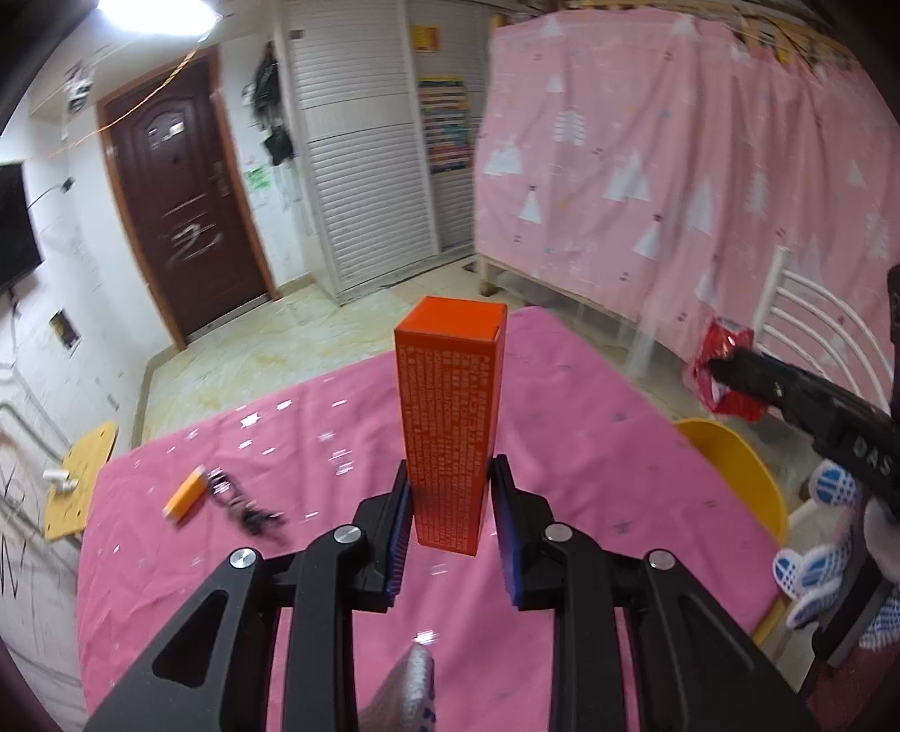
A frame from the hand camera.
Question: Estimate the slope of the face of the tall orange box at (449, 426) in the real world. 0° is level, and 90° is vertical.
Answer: 79 deg.

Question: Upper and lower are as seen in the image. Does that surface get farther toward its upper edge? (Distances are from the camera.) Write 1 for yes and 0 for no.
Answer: 0

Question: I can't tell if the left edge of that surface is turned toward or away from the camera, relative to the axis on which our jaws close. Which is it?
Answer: Away.

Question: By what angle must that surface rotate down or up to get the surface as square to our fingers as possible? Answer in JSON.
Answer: {"turn": "up", "degrees": 18}

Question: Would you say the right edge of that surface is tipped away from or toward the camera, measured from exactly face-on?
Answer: Toward.

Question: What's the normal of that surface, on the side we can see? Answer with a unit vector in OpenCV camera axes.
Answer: x=-0.25, y=0.48, z=-0.84

